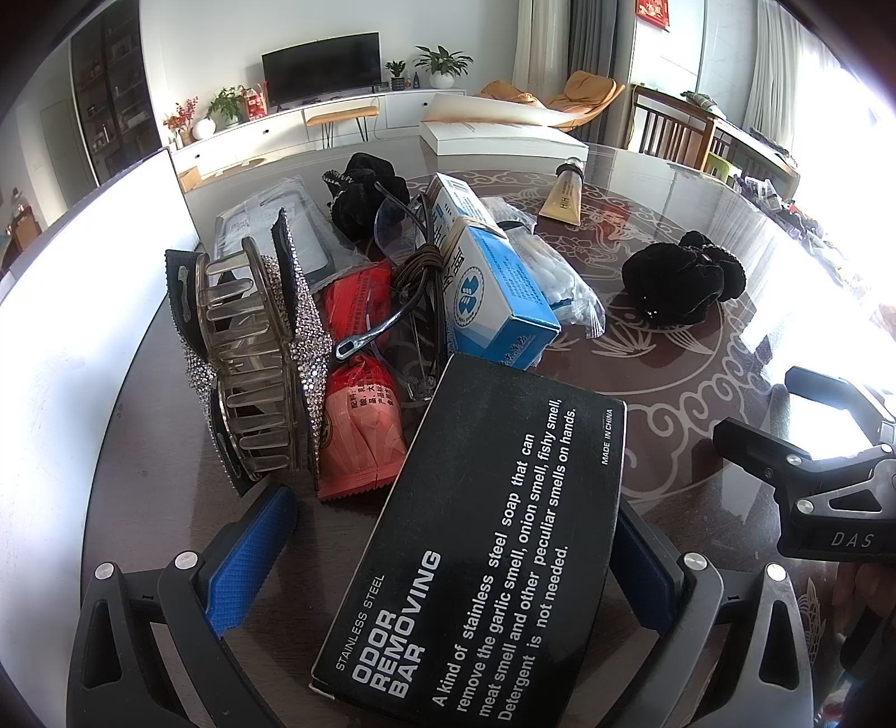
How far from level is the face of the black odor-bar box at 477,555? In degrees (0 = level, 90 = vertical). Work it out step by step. Normal (right, down, forward): x=0.06, y=-0.64, z=-0.76
Up: x=0.02, y=-0.64, z=-0.77
Result: 3°
